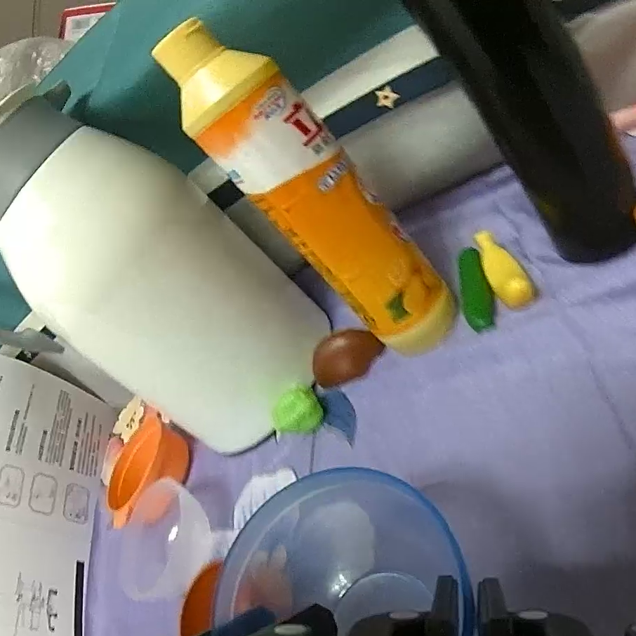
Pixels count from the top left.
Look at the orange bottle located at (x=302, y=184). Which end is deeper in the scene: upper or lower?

the lower end

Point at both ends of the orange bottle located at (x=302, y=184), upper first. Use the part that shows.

(x=170, y=32) and (x=435, y=345)

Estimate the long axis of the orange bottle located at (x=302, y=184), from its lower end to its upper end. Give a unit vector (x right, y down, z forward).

[-0.63, -0.65, -0.42]

